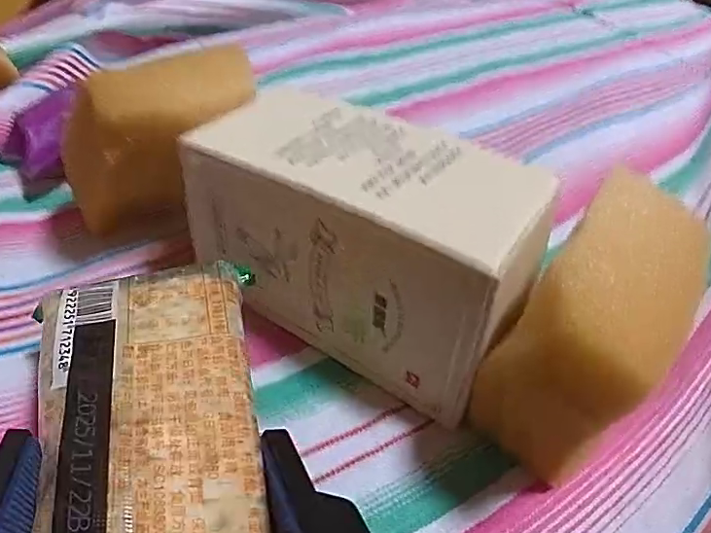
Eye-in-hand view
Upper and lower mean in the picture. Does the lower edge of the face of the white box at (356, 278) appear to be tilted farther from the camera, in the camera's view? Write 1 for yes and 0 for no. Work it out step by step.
Normal (right, down, forward): [-0.54, 0.44, -0.71]
Result: 1

